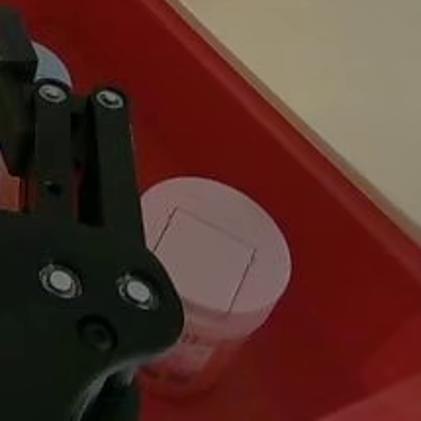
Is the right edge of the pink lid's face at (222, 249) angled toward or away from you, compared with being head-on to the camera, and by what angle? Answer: Away by 17°
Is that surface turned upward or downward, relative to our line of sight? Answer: Up
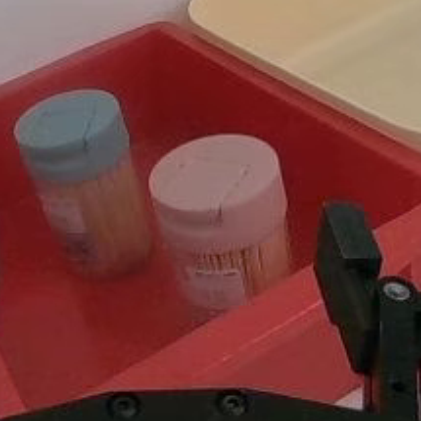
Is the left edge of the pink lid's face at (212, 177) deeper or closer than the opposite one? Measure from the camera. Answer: Deeper
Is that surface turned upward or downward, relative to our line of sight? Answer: Up
